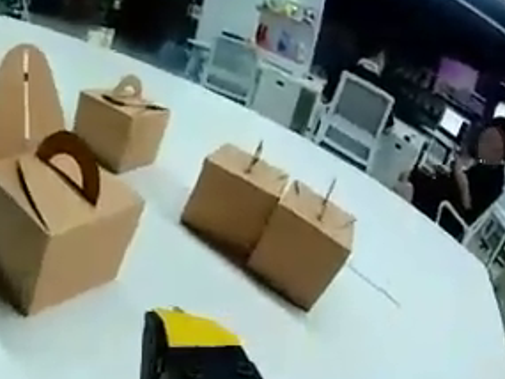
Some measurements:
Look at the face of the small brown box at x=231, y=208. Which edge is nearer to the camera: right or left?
The right edge.
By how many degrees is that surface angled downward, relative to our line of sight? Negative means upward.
18
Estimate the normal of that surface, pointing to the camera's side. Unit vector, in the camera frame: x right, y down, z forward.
[-0.25, 0.25, -0.93]
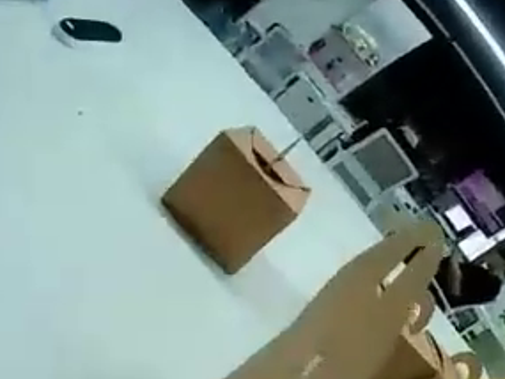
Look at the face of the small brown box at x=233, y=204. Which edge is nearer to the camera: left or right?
The right edge.
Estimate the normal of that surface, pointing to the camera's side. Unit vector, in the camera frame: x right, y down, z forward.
[-0.27, 0.21, -0.94]
